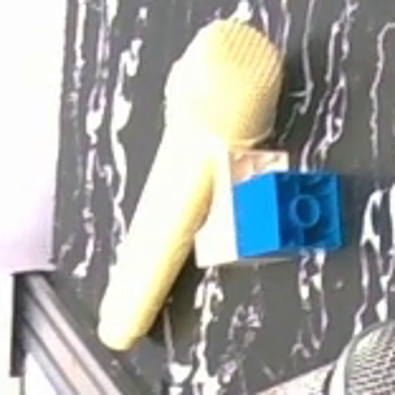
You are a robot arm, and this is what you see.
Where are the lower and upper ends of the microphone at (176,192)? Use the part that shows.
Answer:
(109,347) and (249,26)
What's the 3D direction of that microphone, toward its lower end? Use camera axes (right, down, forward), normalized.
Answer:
[-0.29, 0.58, 0.76]
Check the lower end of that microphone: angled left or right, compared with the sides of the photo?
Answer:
left
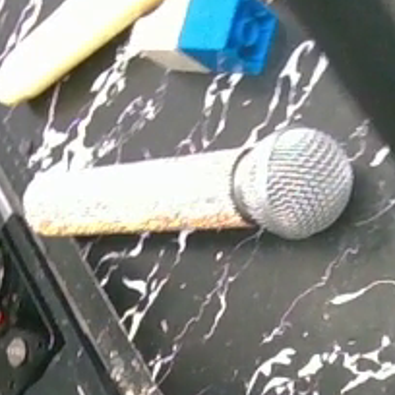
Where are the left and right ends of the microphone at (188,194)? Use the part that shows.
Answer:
(24,211) and (353,177)
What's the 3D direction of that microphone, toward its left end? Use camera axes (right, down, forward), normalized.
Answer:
[-0.68, 0.07, 0.73]
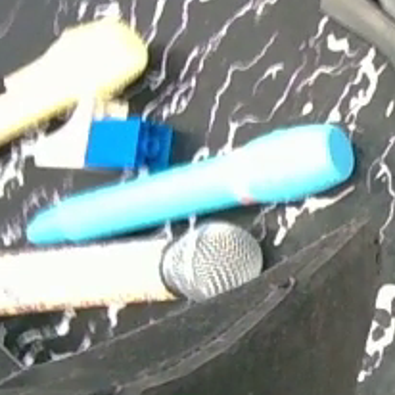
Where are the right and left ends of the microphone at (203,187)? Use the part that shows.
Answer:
(352,148) and (25,234)
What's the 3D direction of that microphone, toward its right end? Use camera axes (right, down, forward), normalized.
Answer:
[0.74, -0.20, -0.64]
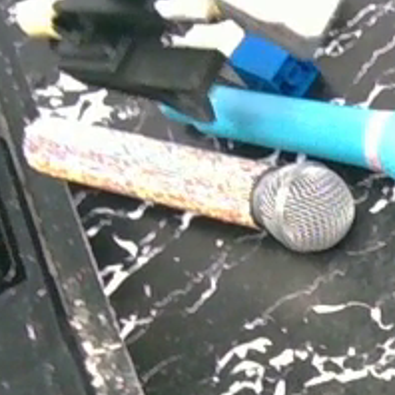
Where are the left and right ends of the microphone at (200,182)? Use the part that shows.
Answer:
(24,136) and (353,222)
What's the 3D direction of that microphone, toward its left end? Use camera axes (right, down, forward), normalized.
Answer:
[-0.70, -0.19, 0.69]
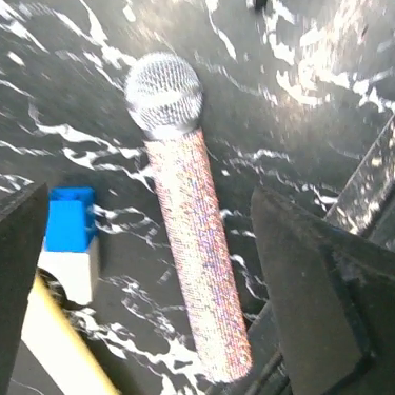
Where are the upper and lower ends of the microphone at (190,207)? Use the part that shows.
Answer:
(155,52) and (229,382)
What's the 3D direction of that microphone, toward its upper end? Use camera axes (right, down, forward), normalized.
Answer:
[-0.19, -0.91, -0.38]
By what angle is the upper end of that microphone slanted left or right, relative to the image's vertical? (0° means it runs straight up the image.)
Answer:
left by 13 degrees
